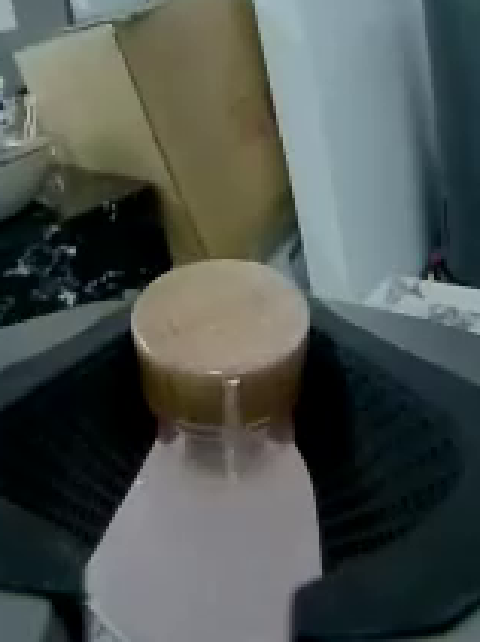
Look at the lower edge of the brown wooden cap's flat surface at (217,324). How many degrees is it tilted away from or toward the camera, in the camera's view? Toward the camera by 35°
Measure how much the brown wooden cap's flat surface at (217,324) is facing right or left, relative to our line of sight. Left by 2°
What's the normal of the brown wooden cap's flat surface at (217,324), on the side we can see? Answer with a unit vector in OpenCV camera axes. x=0.00, y=-0.58, z=-0.81
